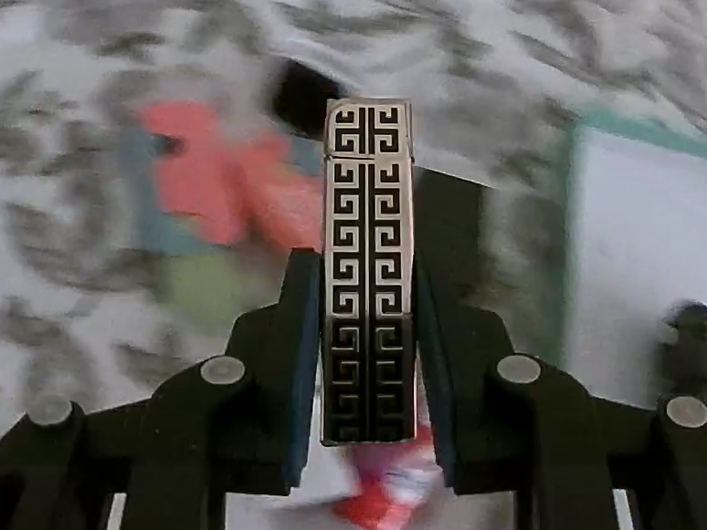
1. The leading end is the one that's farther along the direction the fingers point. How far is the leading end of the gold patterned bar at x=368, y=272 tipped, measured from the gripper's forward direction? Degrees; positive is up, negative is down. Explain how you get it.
Ends: upper x=370, y=99; lower x=365, y=444
Axis, lower to upper (right, down, forward): x=0.02, y=-0.98, z=0.18
Fingers: x=0.00, y=-0.50, z=0.87
Result: 49
